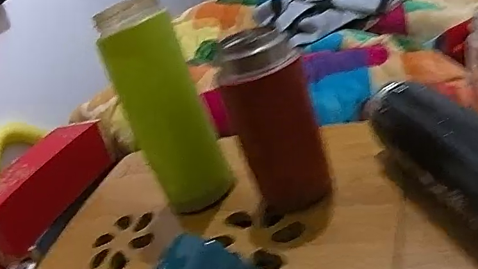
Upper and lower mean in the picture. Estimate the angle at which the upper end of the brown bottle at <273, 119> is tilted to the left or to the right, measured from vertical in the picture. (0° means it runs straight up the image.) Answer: Left by 18 degrees
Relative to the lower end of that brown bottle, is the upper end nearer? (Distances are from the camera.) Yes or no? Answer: Yes
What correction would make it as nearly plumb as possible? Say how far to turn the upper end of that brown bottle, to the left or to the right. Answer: Turn it right by 1 degree
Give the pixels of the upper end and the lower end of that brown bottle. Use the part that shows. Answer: <245, 30> and <303, 208>
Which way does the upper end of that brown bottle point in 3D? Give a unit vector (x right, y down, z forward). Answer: (-0.34, -0.85, -0.41)
